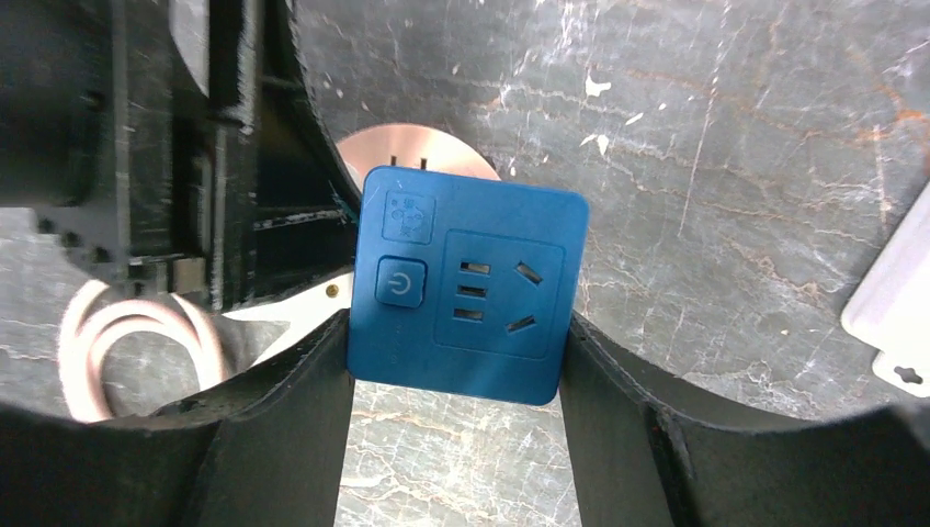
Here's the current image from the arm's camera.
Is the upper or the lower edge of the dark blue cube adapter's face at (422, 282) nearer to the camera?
The upper edge.
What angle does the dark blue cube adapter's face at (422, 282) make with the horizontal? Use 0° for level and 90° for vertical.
3°.
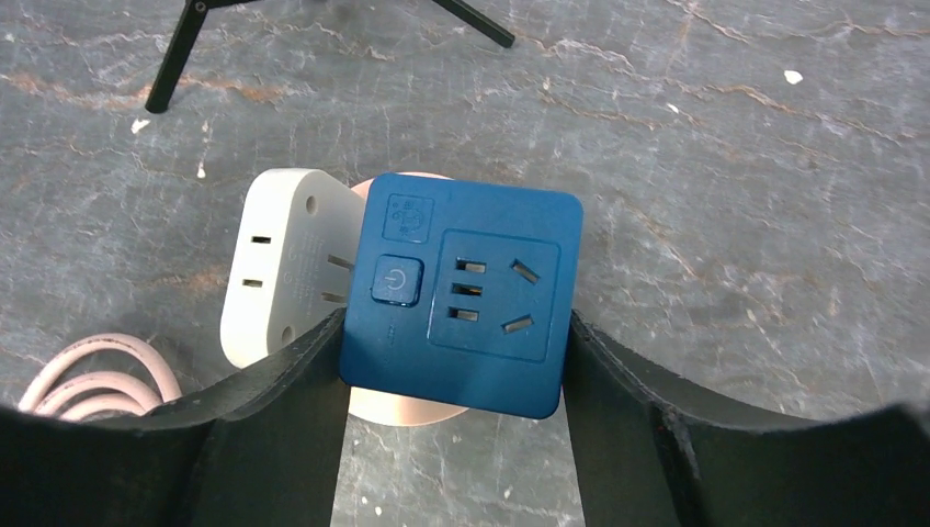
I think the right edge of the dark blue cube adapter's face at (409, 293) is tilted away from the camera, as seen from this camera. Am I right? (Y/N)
N
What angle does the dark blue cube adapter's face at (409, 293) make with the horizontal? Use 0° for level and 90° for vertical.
2°.
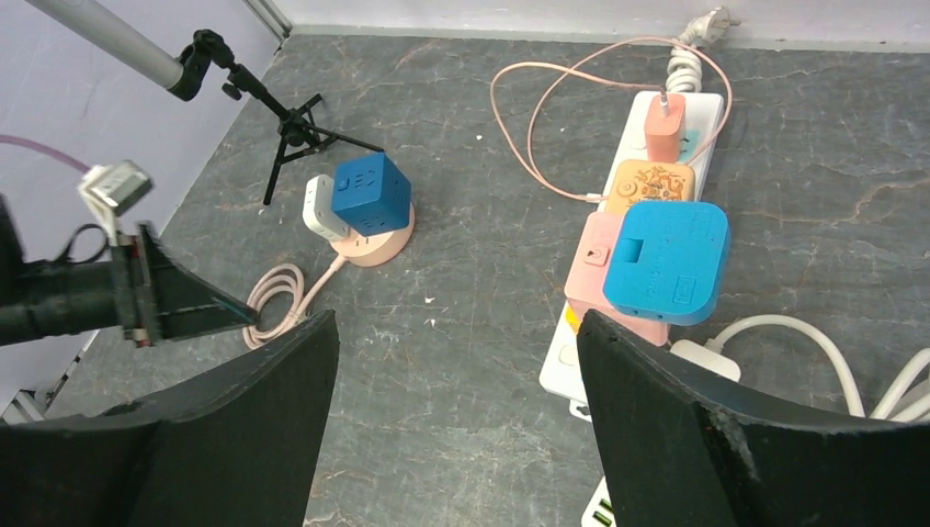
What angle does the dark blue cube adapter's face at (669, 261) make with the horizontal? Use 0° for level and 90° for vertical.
9°.
